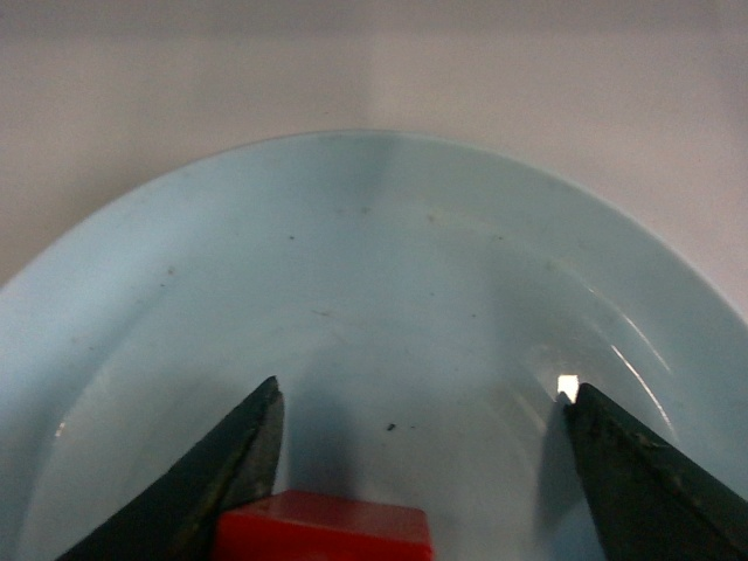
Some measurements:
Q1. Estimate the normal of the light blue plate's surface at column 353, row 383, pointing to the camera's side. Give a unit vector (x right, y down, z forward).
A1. [-0.09, -0.30, -0.95]

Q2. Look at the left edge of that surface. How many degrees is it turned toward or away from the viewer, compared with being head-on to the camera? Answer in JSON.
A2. {"direction": "away", "degrees": 8}

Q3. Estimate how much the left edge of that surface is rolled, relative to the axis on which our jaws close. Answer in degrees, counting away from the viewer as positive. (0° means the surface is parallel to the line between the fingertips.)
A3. 4

